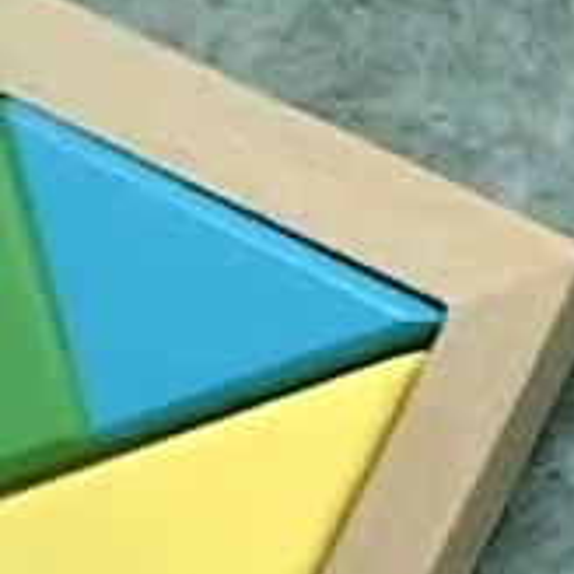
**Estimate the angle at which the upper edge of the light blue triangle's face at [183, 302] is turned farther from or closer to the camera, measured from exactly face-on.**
4° farther from the camera

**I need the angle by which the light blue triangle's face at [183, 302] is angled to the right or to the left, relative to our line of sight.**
34° to the left

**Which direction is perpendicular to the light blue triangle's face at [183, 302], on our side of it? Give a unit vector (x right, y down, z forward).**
(-0.52, -0.07, -0.85)

